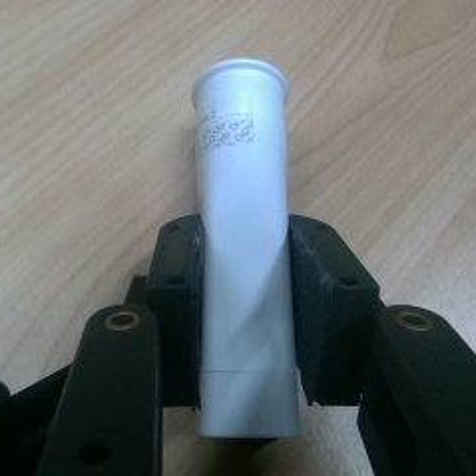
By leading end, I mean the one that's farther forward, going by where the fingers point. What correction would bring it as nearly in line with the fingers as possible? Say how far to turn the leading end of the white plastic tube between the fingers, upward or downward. Turn it 56 degrees down
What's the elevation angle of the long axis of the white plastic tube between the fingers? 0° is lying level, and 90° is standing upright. 8 degrees
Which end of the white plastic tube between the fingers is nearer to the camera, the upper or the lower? Lower
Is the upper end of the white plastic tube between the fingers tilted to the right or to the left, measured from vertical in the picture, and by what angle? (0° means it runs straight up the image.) 3 degrees left
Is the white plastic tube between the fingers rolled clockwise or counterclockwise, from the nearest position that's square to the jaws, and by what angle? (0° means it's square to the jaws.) 1 degree CCW
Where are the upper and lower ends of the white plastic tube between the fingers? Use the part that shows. 234,60 and 252,437
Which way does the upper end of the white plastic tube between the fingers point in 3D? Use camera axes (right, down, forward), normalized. x=-0.04, y=-0.96, z=0.28
